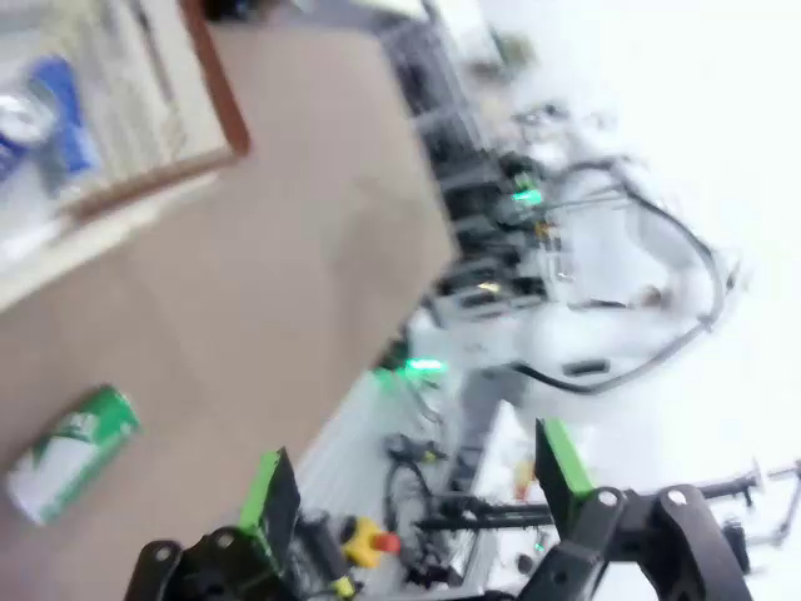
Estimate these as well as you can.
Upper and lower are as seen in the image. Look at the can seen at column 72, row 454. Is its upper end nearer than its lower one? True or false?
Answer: false
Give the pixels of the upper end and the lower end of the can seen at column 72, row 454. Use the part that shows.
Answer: column 127, row 400 and column 21, row 510
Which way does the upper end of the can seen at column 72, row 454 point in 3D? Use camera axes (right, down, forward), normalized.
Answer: (0.33, -0.49, 0.81)
